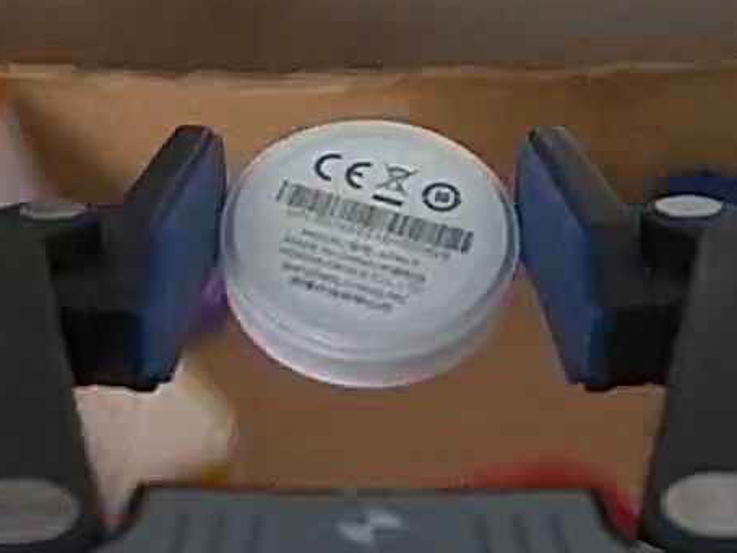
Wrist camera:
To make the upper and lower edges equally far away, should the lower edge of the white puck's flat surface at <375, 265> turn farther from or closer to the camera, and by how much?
Turn it farther from the camera by 27 degrees
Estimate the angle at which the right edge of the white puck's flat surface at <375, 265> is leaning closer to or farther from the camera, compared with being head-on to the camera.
Farther from the camera by 2 degrees
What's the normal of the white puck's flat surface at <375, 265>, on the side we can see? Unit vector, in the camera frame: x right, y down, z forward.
(0.02, -0.45, -0.89)
